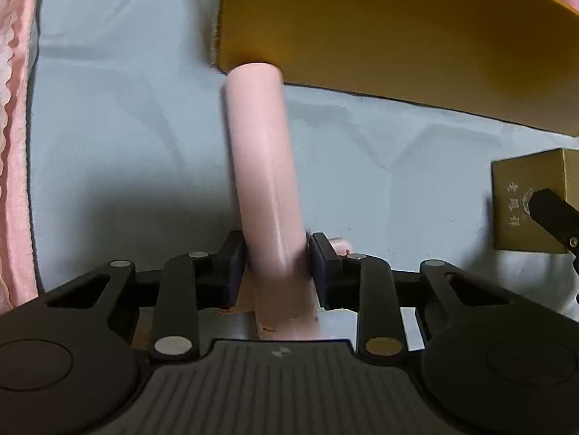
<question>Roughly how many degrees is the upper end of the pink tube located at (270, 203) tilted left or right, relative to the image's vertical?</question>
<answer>Left by 9°.</answer>
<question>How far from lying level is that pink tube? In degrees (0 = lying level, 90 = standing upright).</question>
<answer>7°.</answer>
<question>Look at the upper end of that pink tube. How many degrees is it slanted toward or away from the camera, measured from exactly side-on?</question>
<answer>Away by 9°.</answer>
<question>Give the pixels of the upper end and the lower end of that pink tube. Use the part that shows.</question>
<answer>(250, 63) and (292, 342)</answer>
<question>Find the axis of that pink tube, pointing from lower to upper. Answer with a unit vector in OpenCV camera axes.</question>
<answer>(-0.16, -0.98, 0.08)</answer>
